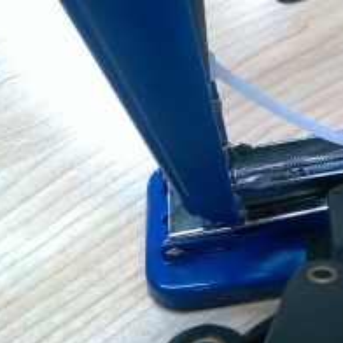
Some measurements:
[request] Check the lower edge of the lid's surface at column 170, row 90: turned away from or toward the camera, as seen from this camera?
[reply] away
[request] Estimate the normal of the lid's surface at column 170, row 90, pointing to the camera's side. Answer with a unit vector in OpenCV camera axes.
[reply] (0.01, 0.77, -0.64)
